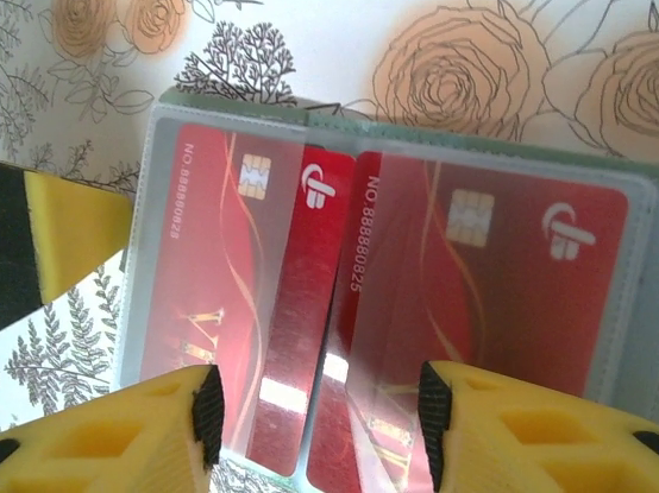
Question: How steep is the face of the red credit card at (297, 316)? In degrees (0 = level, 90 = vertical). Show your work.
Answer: Normal (right, down, forward): [-0.42, 0.12, -0.90]
Up: [-0.47, 0.10, -0.88]
Result: 3°.

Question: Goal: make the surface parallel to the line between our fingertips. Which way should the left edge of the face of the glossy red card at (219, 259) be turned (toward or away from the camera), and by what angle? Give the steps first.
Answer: Normal (right, down, forward): [-0.41, 0.12, -0.90]
Line between the fingertips: [1.00, -0.02, 0.03]
Result: Turn it 26° toward the camera.

